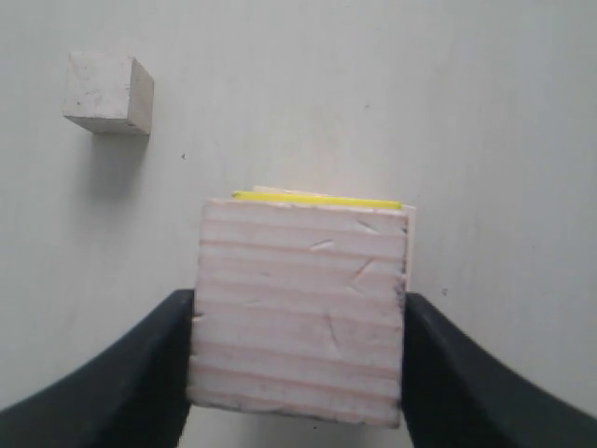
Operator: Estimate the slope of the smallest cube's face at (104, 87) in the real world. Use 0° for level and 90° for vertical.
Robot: 1 degree
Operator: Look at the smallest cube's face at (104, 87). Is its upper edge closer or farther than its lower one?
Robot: farther
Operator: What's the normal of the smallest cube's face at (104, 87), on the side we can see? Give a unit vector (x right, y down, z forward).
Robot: (-0.02, -0.08, -1.00)
